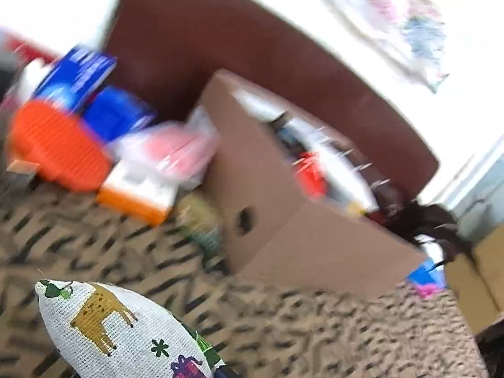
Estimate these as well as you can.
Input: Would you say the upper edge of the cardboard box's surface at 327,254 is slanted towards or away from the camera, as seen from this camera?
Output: Towards.
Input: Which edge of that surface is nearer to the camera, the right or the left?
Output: Left.
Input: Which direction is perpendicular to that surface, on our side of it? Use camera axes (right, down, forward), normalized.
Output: x=0.32, y=0.67, z=-0.67
